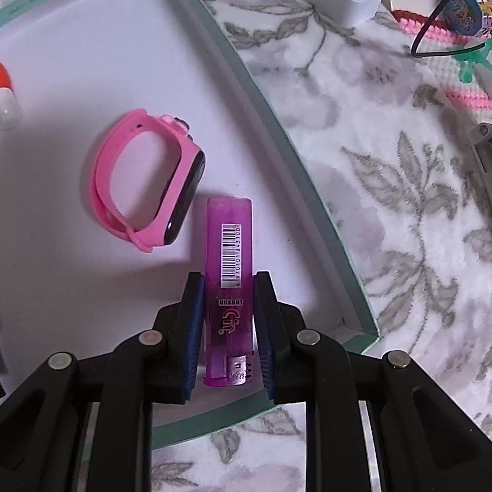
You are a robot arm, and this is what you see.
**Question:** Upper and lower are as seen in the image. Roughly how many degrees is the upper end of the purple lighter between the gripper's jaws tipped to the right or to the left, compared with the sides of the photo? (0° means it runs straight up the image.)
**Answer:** 0°

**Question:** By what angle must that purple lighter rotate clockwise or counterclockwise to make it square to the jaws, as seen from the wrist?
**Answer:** 0°

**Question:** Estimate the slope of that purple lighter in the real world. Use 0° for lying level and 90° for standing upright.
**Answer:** 0°

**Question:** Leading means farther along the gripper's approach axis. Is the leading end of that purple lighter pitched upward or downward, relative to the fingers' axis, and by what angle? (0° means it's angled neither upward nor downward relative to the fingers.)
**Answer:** 61° up

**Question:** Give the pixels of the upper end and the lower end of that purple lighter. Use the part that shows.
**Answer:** [228, 197] and [229, 387]

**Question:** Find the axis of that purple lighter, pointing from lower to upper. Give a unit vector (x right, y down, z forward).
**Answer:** [-0.02, -0.99, 0.11]

